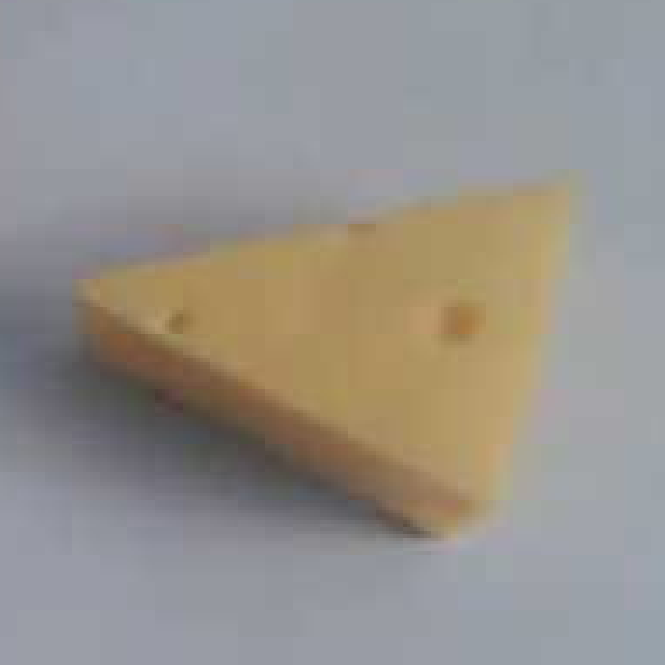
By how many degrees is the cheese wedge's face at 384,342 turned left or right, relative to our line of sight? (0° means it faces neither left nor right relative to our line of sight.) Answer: 8 deg right
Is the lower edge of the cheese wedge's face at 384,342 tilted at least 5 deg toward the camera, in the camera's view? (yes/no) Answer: yes
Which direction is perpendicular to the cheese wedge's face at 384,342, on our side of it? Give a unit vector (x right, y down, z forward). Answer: x=0.11, y=-0.29, z=-0.95
